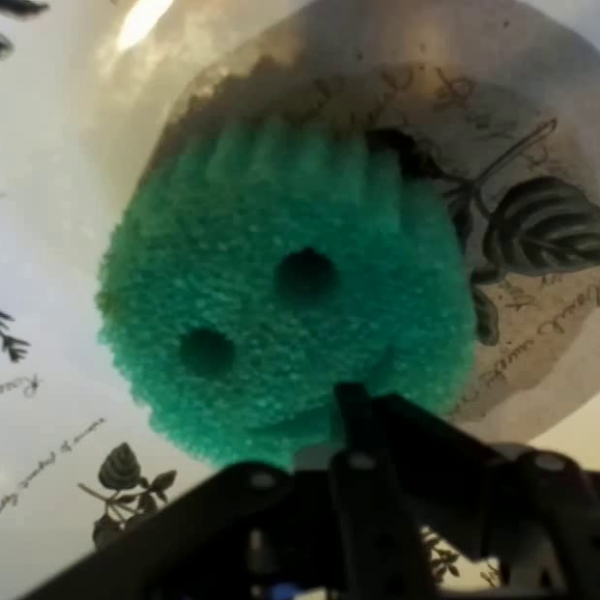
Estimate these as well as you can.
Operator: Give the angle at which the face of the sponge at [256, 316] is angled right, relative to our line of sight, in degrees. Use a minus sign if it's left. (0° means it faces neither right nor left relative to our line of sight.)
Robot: -7
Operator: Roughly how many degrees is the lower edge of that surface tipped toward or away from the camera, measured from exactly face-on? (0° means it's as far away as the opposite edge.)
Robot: away by 24 degrees
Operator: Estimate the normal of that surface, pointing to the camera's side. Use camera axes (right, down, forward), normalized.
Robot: [-0.06, 0.38, -0.92]
